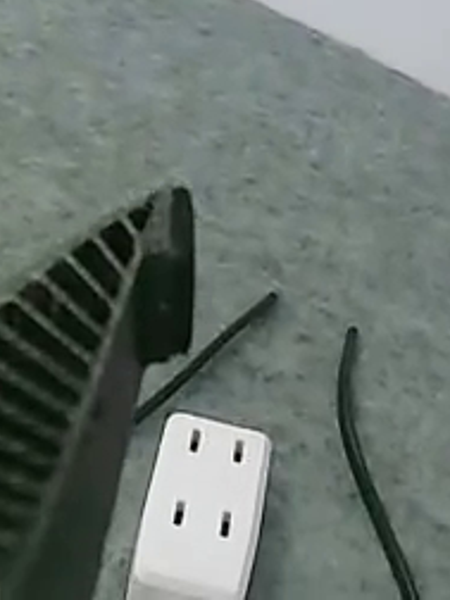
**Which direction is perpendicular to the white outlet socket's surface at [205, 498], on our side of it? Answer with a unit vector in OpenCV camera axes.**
[0.15, -0.70, -0.69]

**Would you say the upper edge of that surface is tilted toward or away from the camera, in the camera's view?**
Away

